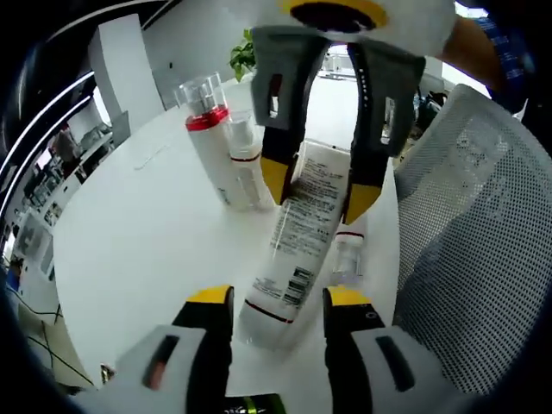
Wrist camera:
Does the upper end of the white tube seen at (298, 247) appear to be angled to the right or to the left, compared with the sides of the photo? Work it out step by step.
Ends: upper (334, 147); lower (254, 344)
Result: right

